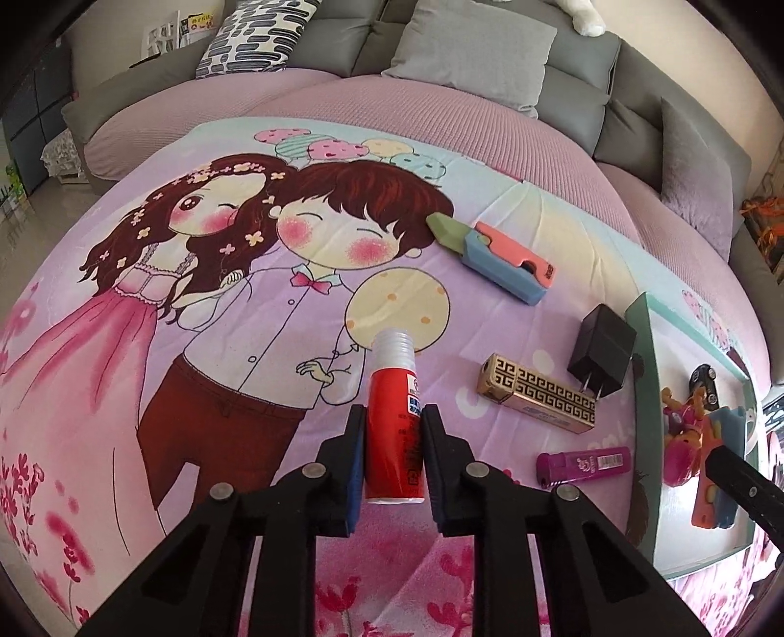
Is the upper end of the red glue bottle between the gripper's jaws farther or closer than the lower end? farther
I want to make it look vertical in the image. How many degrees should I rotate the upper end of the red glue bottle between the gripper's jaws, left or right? turn it right by 1 degree
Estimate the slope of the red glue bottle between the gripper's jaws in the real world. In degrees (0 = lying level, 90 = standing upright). 7 degrees
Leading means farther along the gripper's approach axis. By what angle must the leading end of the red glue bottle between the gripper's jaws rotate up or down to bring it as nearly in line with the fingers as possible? turn it down by 38 degrees
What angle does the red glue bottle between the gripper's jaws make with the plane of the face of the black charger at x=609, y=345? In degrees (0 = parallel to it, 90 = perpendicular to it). 13 degrees
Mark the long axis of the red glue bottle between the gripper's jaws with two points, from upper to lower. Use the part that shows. x=392, y=328 and x=394, y=504
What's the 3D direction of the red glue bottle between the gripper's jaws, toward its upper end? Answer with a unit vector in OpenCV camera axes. (-0.01, -0.76, 0.65)
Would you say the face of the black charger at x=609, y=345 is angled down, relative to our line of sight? no
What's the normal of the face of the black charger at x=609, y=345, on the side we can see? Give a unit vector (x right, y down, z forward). (0.01, -0.46, -0.89)
